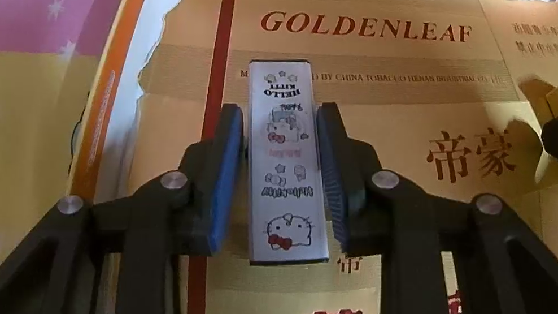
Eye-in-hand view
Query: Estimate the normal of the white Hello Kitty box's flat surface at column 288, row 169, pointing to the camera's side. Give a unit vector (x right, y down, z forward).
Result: [0.08, -0.29, -0.95]
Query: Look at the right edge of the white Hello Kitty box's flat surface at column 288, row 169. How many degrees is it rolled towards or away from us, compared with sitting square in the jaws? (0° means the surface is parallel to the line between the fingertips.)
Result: 4° away.
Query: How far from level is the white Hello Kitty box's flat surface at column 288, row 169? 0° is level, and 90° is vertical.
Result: 0°.
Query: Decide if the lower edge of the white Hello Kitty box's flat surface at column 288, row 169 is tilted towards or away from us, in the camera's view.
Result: Towards.
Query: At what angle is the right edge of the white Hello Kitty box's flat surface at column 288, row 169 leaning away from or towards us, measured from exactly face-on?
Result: 6° away.
